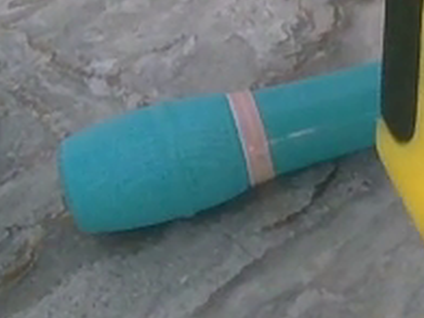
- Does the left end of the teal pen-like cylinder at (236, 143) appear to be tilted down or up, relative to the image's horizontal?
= Down
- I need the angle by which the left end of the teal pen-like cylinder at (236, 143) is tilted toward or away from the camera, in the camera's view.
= Toward by 7°
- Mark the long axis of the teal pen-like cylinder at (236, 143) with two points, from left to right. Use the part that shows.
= (64, 198) and (388, 93)
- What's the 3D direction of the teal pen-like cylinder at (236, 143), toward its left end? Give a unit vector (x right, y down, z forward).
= [-0.95, 0.31, -0.09]
